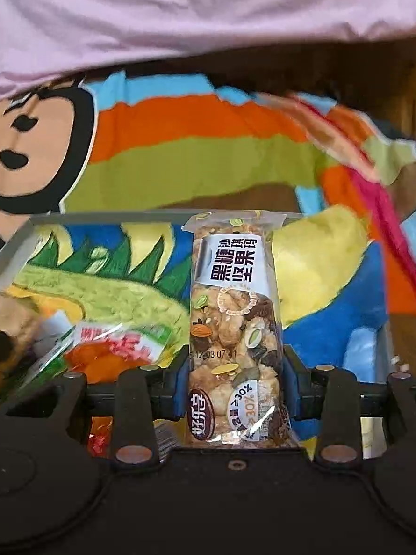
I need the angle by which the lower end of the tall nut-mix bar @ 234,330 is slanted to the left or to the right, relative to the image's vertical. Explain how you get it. Ends: lower 238,448; upper 231,211
Result: 1 deg right
